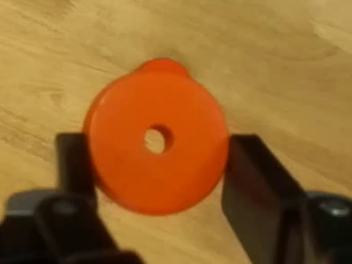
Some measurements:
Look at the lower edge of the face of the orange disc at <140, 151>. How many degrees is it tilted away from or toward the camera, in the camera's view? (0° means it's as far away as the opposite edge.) toward by 5°
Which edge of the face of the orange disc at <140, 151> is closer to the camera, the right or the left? left
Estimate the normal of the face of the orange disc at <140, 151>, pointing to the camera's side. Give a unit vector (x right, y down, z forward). [0.21, -0.12, -0.97]
